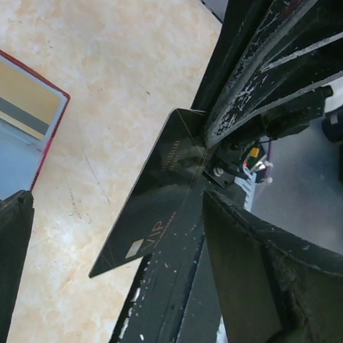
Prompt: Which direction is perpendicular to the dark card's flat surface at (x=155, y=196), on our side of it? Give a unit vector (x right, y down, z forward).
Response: x=0.68, y=0.56, z=-0.46

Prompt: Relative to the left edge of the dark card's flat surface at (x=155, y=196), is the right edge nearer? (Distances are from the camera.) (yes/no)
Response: no

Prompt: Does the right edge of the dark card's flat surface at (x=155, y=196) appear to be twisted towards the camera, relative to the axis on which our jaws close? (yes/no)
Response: no

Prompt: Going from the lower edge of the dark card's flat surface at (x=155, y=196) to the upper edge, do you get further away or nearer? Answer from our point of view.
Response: nearer

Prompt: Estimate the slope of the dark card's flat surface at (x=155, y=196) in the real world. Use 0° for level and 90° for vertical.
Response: 53°

